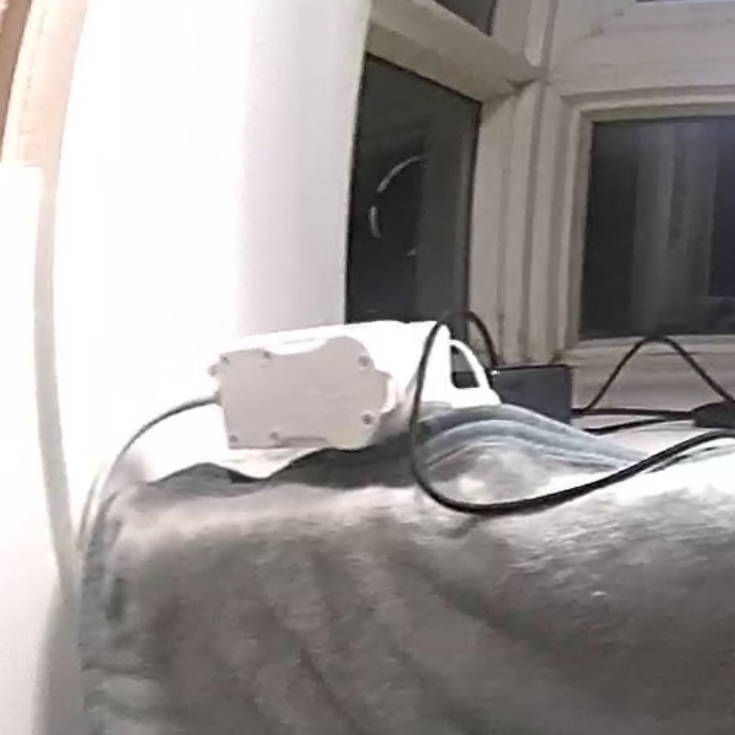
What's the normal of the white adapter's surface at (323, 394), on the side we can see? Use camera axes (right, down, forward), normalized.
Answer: (-0.72, 0.21, -0.67)
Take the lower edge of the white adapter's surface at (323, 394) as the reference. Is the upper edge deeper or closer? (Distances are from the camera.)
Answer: Closer
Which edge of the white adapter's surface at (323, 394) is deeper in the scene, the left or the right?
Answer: Left
